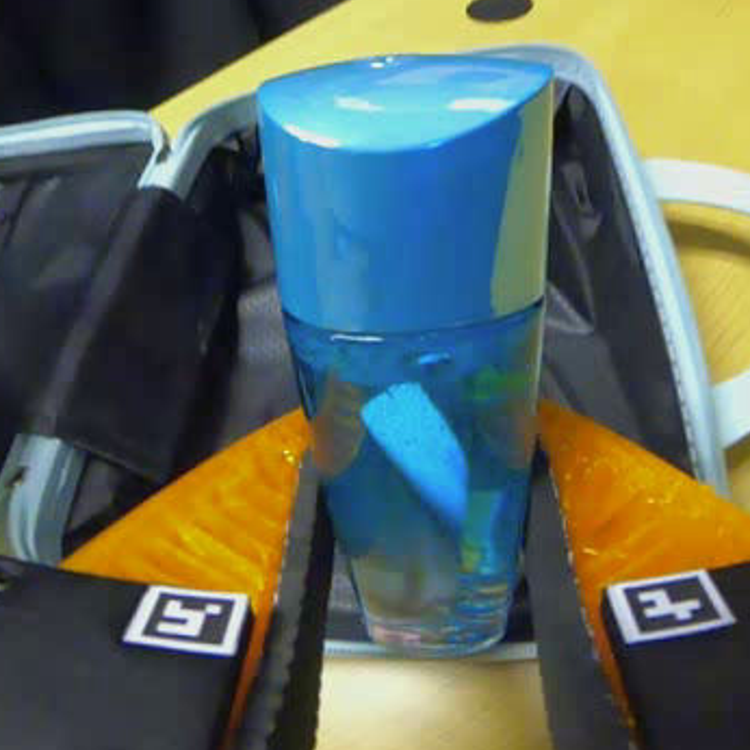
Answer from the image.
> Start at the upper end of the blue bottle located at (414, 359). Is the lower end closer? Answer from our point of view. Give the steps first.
Ends: lower (431, 655); upper (400, 56)
Axis, upper to lower (right, down, forward): [0.06, 0.78, 0.62]
Result: Nope
